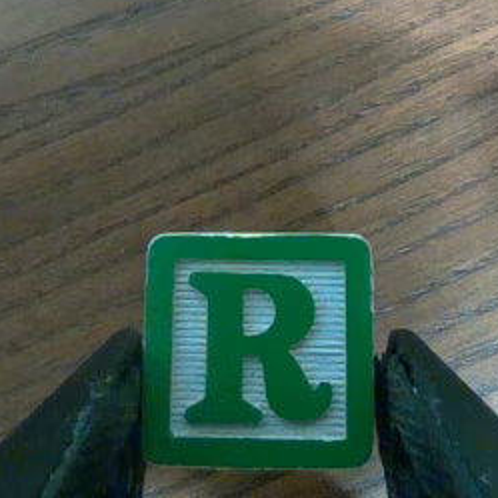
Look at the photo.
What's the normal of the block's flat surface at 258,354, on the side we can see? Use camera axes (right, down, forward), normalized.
[-0.01, 0.03, -1.00]
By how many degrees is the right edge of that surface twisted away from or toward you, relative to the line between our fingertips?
0°.
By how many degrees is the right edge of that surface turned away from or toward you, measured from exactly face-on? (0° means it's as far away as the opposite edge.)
0°.
